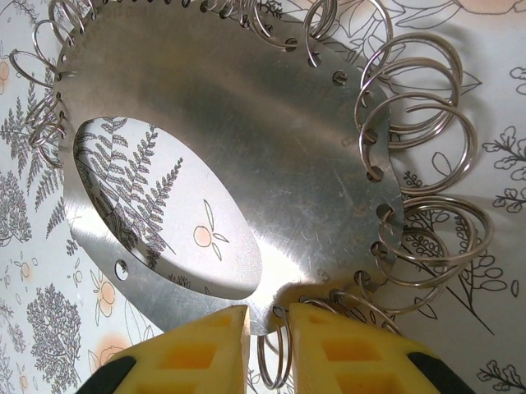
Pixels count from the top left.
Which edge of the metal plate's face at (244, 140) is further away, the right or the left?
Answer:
left
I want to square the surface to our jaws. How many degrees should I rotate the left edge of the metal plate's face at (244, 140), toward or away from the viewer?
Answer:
turn it toward the viewer by 33°
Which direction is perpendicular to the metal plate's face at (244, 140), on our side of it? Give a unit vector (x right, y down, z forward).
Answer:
x=-0.54, y=0.09, z=-0.83
